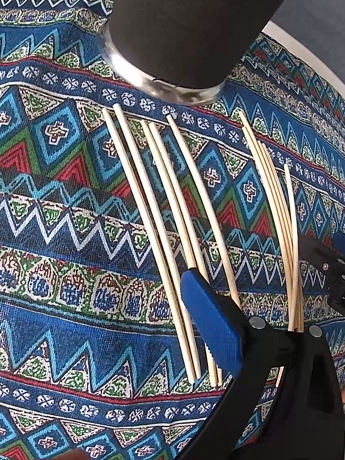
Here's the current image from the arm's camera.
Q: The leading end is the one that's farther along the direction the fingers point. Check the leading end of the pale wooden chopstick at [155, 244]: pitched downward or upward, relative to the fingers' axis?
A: up
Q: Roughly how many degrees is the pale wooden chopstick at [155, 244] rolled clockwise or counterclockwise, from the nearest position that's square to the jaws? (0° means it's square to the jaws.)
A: CCW by 20 degrees
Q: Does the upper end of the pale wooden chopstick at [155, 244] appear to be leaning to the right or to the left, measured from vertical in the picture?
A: left
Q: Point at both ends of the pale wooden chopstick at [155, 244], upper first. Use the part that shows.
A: [102, 108] and [193, 383]
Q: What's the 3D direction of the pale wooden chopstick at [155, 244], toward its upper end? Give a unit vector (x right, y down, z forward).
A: x=-0.33, y=-0.94, z=-0.06
